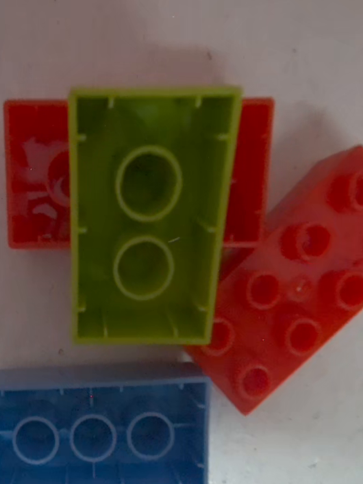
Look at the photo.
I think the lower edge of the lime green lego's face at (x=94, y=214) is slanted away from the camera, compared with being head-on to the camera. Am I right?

Yes.

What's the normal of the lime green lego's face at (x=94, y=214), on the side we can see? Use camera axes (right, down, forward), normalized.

[0.26, 0.21, -0.94]

